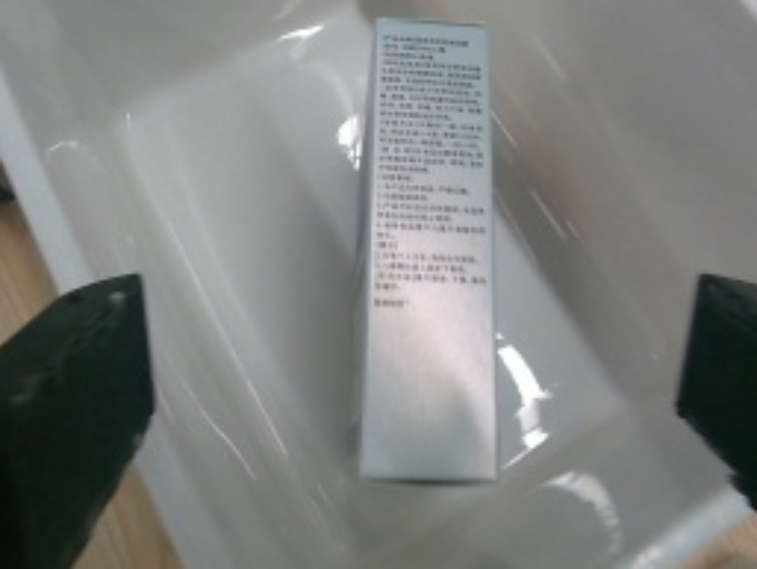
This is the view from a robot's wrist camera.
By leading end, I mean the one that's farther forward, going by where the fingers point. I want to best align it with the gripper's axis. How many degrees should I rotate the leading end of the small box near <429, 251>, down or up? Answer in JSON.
{"turn": "down", "degrees": 54}
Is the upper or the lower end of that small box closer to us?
lower
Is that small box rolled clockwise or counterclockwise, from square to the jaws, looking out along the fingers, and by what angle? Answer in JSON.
{"direction": "clockwise", "degrees": 4}
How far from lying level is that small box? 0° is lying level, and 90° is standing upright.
1 deg
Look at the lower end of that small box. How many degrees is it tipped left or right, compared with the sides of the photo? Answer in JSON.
{"direction": "left", "degrees": 2}
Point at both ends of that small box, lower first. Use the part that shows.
<422, 481> and <435, 17>
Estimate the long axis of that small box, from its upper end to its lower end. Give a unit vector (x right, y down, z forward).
(-0.05, 0.96, -0.28)
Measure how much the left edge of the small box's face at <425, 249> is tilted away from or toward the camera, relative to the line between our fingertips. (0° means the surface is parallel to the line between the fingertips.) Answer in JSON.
{"direction": "toward", "degrees": 1}
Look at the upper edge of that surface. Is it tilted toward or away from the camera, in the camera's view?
away
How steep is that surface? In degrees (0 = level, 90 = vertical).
1 deg
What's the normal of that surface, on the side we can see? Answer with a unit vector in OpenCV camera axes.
(0.05, -0.28, -0.96)
